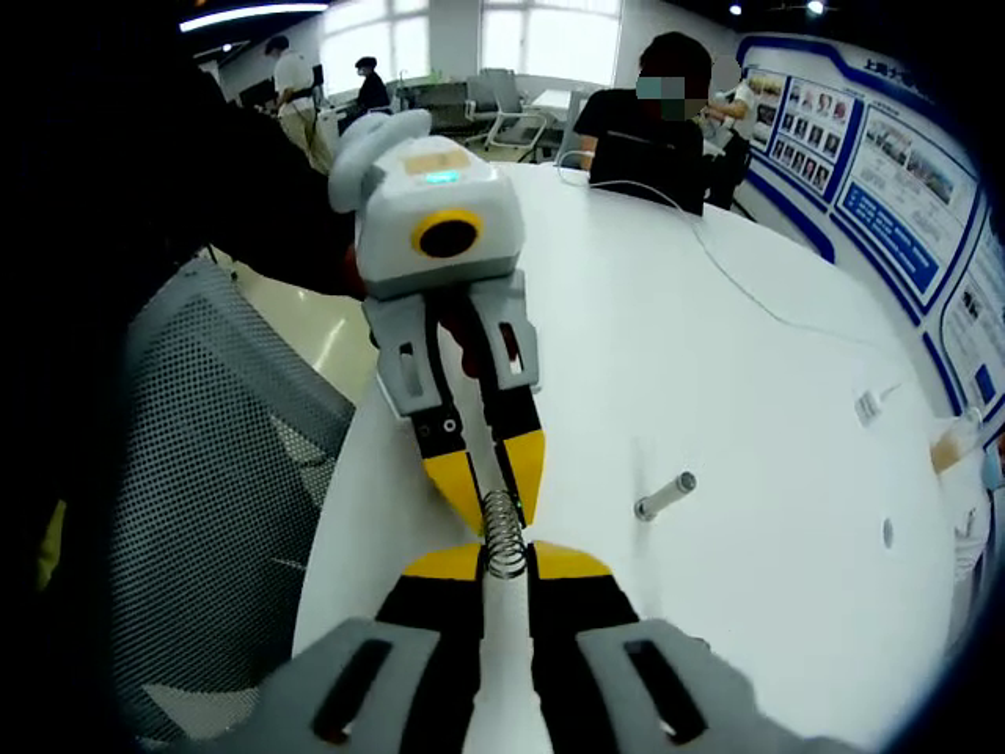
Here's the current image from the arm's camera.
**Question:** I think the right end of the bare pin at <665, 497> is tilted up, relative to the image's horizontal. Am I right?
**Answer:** yes

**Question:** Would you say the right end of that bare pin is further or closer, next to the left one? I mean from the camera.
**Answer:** closer

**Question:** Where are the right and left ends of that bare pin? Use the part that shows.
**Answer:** <695, 476> and <635, 515>

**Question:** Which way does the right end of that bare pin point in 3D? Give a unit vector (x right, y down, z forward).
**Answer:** [0.04, -0.59, -0.81]

